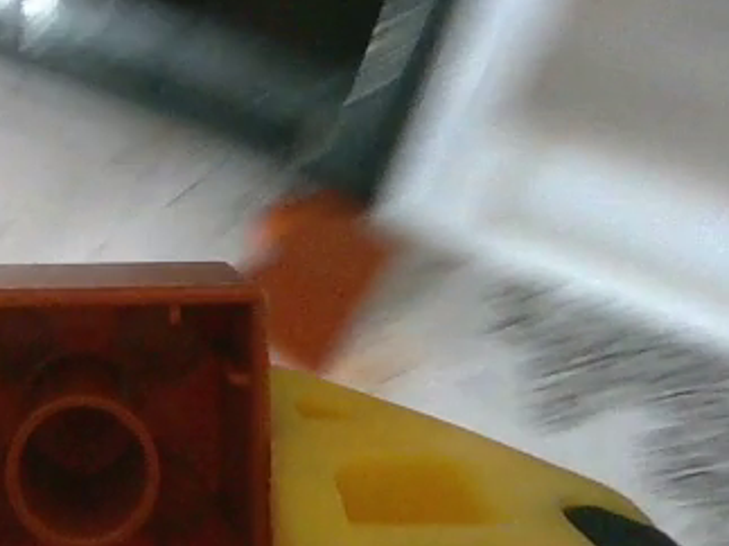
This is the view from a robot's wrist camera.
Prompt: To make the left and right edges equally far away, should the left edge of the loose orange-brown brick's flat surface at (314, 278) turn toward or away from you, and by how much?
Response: turn it 3° away from me

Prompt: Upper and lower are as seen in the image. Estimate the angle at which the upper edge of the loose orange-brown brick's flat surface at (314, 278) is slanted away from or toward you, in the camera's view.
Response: 7° away from me

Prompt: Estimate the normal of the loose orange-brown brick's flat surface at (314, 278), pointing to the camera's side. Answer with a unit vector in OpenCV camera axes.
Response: (0.10, -0.14, -0.99)

